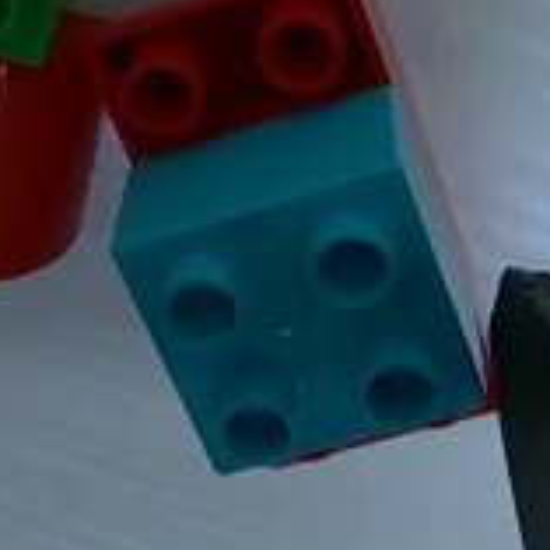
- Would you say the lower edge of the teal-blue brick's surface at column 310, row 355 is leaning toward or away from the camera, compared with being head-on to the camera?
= away
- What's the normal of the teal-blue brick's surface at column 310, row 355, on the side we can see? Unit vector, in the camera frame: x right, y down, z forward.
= [-0.05, 0.47, -0.88]
